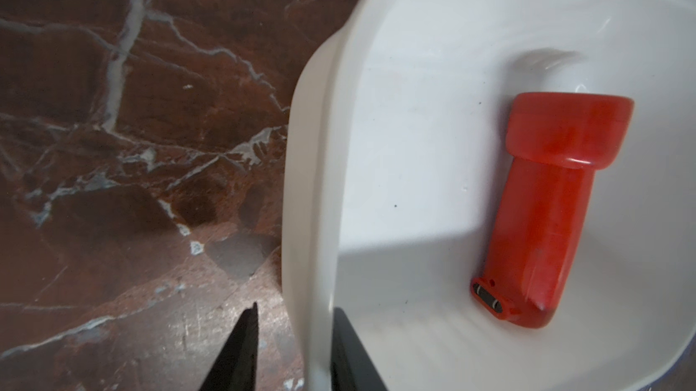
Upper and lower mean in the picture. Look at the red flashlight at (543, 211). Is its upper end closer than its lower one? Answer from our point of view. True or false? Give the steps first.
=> Ends: upper (579, 93); lower (508, 323)
Axis, lower to upper (right, down, forward): x=0.20, y=-0.95, z=-0.24
Result: true
